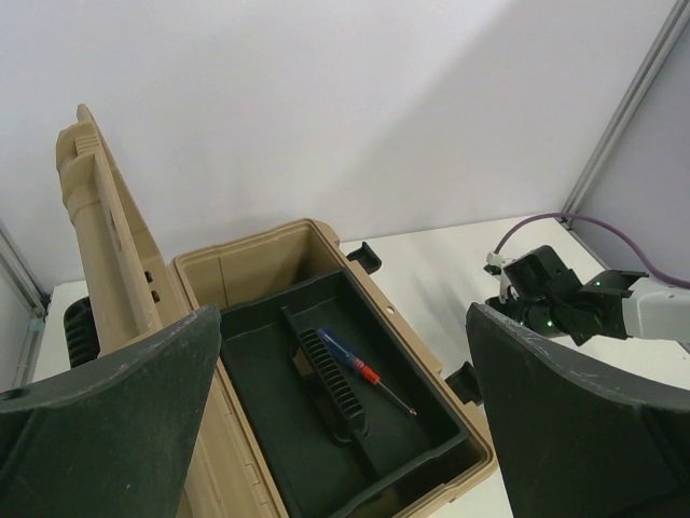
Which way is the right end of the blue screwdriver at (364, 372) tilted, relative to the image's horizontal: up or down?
down
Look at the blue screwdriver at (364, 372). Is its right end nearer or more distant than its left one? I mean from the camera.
nearer
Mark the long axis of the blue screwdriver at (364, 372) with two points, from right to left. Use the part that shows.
(416, 415) and (315, 331)
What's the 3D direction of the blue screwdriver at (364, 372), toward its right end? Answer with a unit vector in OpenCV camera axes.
x=0.74, y=0.53, z=-0.41
